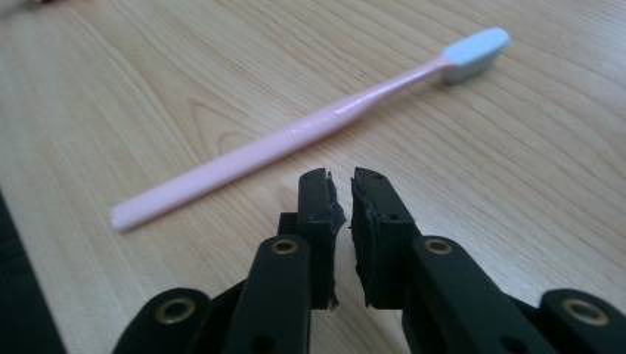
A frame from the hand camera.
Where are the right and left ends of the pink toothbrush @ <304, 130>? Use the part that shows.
<508, 34> and <111, 223>
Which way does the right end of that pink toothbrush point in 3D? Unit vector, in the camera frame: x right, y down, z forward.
x=0.90, y=-0.43, z=-0.02
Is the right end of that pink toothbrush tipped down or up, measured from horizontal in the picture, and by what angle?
Up by 25°.
